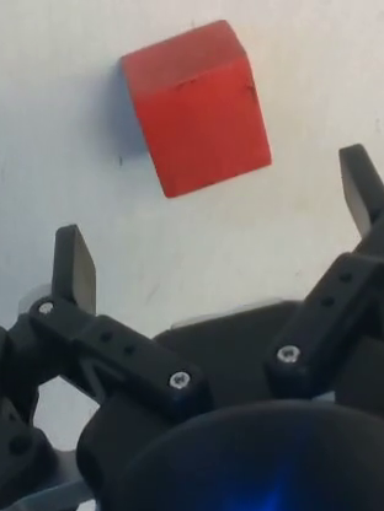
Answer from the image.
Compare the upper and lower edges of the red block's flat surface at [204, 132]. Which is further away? Lower.
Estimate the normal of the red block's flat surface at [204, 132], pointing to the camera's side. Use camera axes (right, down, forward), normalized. [0.12, 0.61, -0.78]
